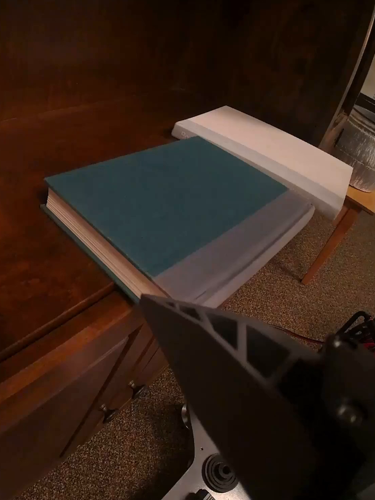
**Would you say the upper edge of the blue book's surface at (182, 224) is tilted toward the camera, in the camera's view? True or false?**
False.

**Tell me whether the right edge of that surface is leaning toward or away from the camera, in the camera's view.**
Away from the camera.

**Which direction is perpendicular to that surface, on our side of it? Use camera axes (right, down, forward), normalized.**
[0.38, -0.70, -0.61]

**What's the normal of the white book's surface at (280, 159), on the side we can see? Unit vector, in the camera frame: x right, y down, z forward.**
[0.37, -0.70, -0.61]

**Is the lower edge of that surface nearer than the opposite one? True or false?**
True.

